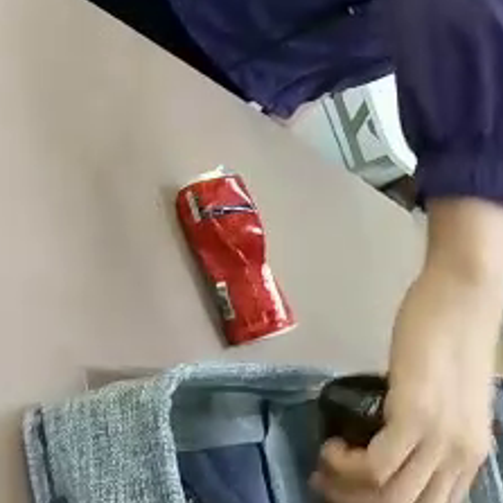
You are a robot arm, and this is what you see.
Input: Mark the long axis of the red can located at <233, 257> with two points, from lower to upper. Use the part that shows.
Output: <262, 338> and <203, 175>
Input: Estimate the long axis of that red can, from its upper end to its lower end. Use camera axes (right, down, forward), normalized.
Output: [0.34, 0.93, -0.11]
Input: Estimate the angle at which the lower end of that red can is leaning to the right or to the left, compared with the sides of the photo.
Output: right by 20 deg
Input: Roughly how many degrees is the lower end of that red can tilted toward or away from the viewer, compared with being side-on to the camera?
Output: toward by 6 deg
